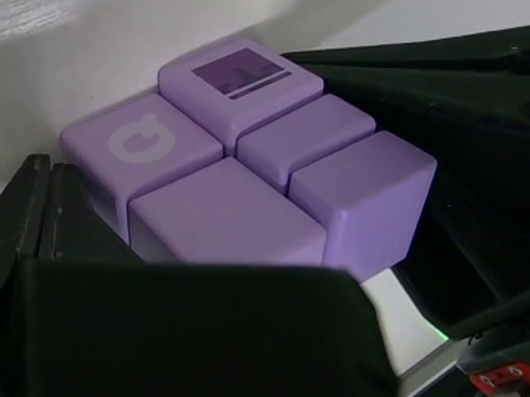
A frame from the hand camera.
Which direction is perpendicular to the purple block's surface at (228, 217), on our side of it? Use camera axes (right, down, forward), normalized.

[0.11, -0.67, -0.73]

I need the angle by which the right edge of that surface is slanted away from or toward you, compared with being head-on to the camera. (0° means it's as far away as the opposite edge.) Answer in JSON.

{"direction": "away", "degrees": 6}

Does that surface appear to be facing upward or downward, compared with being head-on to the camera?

up

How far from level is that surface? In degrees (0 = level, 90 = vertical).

86°

